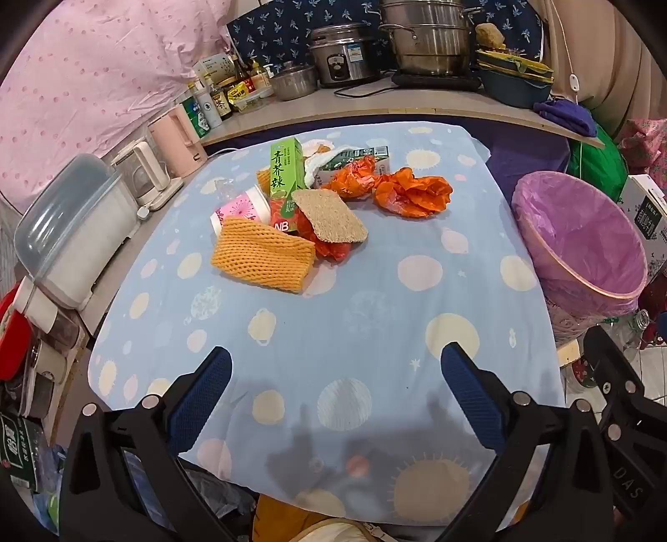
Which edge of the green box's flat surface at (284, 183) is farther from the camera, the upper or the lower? the upper edge
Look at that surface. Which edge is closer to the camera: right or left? the right edge
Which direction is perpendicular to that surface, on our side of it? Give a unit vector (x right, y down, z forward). [-0.25, -0.15, -0.96]
